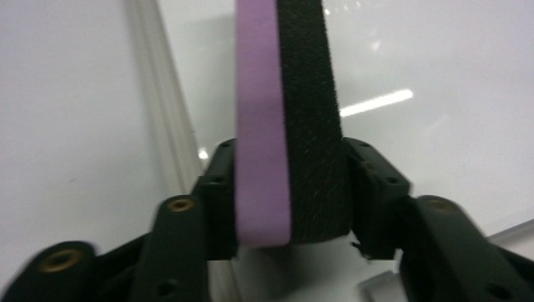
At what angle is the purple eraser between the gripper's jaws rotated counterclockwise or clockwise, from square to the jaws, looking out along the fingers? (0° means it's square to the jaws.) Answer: counterclockwise by 2°
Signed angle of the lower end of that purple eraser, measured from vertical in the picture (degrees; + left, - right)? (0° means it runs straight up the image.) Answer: -1
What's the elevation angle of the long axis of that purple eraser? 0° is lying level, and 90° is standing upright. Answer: 2°
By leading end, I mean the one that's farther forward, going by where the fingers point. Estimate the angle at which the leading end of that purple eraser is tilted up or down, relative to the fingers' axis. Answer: up by 56°
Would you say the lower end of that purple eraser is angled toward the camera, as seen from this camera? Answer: yes
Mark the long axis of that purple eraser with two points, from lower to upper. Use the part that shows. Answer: 264,245 and 259,0
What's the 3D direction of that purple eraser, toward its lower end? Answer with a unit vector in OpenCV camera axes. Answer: x=0.02, y=0.96, z=-0.28
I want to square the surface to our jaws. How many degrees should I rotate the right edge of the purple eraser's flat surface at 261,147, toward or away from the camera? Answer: turn it toward the camera by 2°
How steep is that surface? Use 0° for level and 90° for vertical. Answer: 6°
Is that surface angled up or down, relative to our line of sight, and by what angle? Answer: up by 17°
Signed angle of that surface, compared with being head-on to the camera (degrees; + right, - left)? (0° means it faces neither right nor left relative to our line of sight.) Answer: 1
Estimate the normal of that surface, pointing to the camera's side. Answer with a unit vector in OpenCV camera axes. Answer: x=0.04, y=-0.28, z=-0.96
